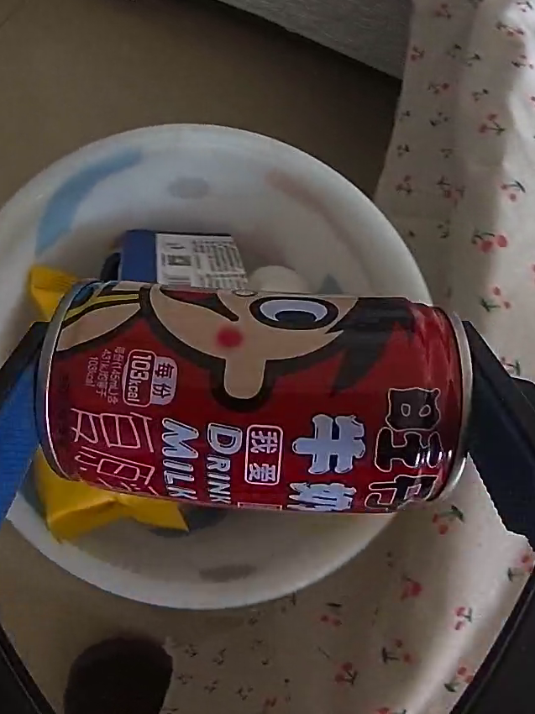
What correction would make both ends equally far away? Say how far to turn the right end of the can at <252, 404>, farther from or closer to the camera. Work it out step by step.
Ends: right <470, 410>; left <36, 373>
Axis, left to right (right, down, forward): (1.00, 0.08, 0.00)
Result: Turn it farther from the camera by 1 deg
